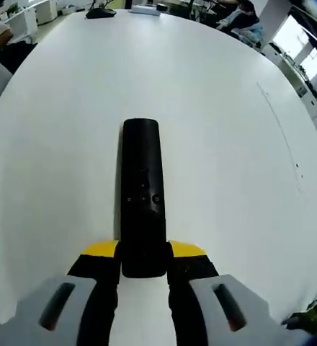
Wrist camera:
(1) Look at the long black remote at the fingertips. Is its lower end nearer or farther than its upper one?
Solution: Nearer.
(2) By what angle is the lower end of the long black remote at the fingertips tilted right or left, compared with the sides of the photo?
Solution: 0°.
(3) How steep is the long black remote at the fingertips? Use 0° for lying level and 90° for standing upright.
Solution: 3°.
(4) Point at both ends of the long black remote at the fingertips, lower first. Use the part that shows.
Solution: [142, 277] and [142, 119]
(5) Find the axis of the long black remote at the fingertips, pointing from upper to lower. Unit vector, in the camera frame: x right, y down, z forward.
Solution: x=0.04, y=0.94, z=-0.34
